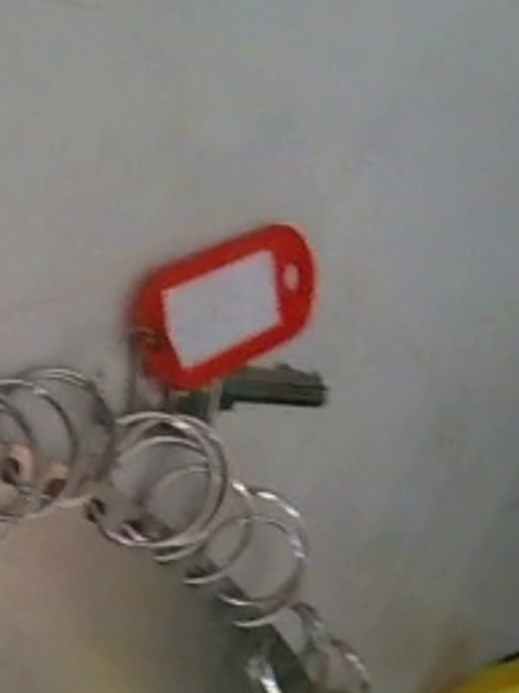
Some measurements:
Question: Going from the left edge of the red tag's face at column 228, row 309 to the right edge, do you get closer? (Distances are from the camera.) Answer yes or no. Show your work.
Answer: Normal (right, down, forward): x=0.75, y=0.05, z=-0.66
Result: no

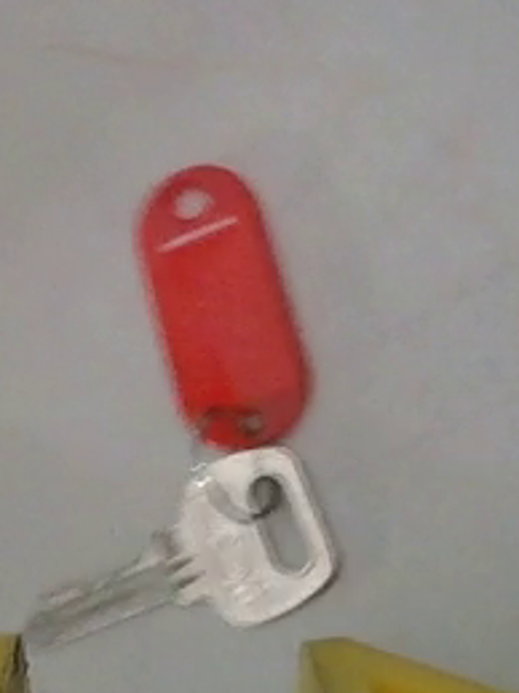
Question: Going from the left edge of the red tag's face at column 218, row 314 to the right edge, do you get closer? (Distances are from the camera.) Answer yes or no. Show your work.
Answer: Normal (right, down, forward): x=-0.34, y=-0.22, z=-0.92
Result: yes

